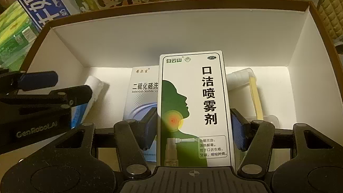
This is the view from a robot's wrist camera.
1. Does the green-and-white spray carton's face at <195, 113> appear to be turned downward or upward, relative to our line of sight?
Upward.
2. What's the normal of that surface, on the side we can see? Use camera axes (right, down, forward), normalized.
(-0.19, -0.36, -0.91)
